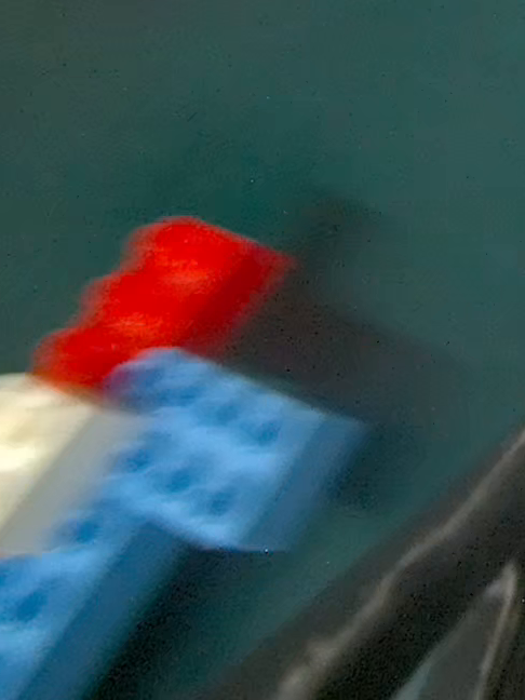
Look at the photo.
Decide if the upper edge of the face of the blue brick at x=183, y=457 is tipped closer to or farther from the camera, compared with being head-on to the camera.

farther

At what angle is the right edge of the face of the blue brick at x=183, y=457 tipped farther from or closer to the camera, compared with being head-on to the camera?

closer by 40 degrees

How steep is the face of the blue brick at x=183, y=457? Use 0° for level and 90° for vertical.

6 degrees

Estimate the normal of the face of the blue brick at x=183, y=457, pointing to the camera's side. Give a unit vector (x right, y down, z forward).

(-0.59, -0.27, -0.76)

